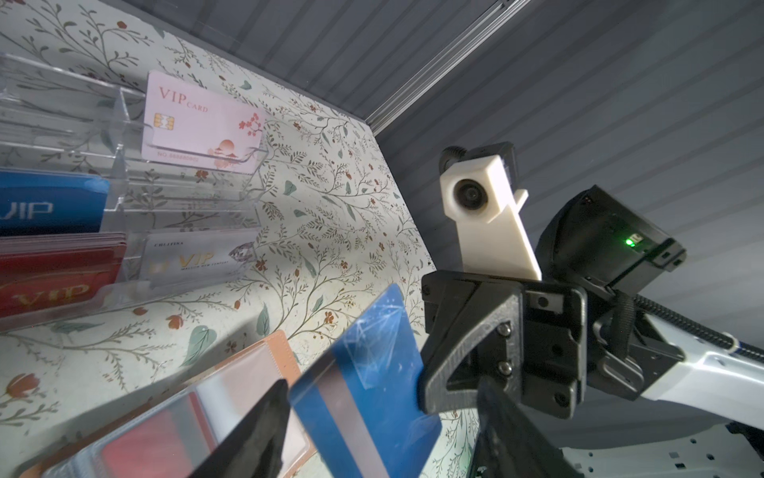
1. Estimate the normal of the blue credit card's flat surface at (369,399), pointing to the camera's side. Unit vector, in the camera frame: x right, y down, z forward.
(0.72, 0.00, -0.69)
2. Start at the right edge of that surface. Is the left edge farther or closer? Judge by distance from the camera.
closer
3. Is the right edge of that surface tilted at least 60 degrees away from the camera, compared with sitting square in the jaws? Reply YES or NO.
NO
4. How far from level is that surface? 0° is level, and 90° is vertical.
28 degrees
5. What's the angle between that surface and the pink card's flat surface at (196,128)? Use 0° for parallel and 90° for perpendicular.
28 degrees
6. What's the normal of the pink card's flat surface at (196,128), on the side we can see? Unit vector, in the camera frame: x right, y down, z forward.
(0.76, 0.44, -0.48)
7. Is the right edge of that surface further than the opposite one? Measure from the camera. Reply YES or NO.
YES
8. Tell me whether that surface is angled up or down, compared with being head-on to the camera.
down
